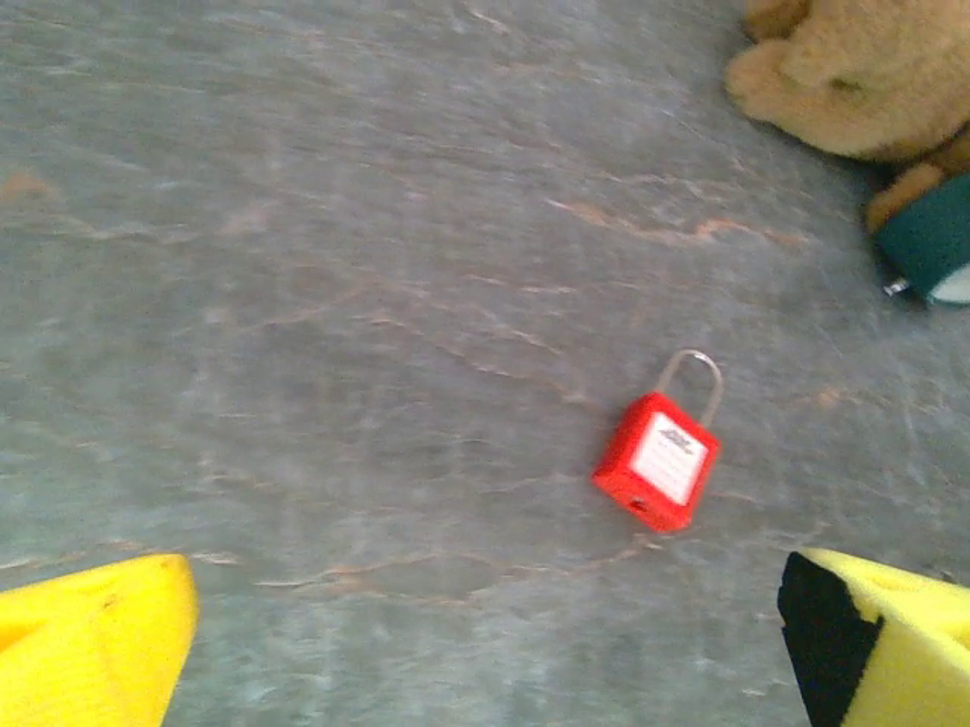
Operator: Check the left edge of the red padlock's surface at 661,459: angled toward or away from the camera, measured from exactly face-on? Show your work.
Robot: Normal (right, down, forward): x=0.35, y=-0.35, z=-0.87
Result: toward
